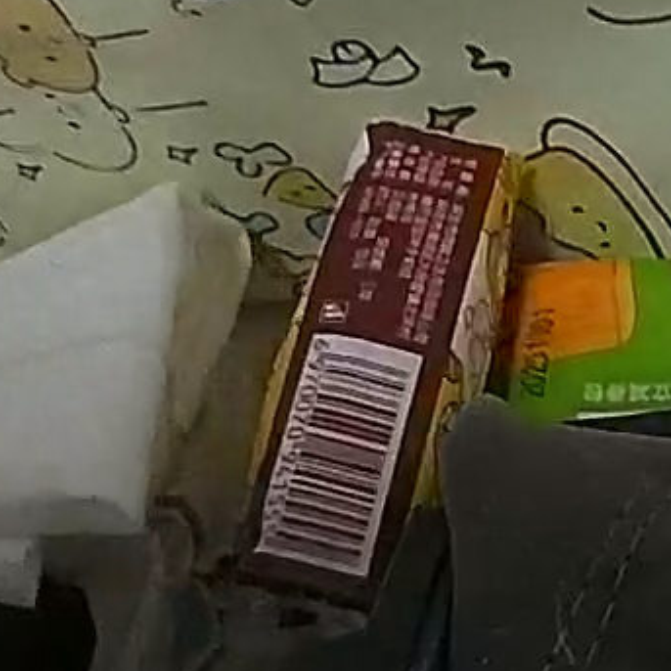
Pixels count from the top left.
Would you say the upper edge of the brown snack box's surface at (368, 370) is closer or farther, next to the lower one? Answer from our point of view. farther
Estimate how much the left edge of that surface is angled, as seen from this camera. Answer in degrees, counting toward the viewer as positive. -3
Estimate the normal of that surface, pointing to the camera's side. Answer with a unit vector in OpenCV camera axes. (-0.07, -0.53, -0.85)
